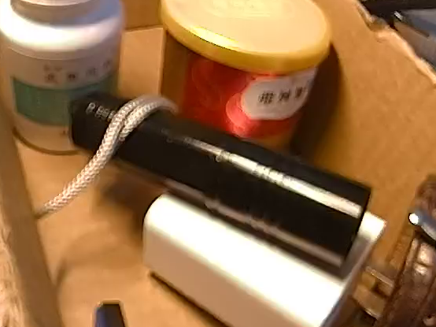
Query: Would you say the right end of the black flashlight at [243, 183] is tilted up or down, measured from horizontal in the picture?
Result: down
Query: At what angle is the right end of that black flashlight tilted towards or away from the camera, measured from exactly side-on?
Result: 15 deg towards the camera
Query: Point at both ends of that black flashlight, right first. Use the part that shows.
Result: [362, 243] and [122, 128]
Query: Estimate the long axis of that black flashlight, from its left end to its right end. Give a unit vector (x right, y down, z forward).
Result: [0.87, 0.39, -0.30]
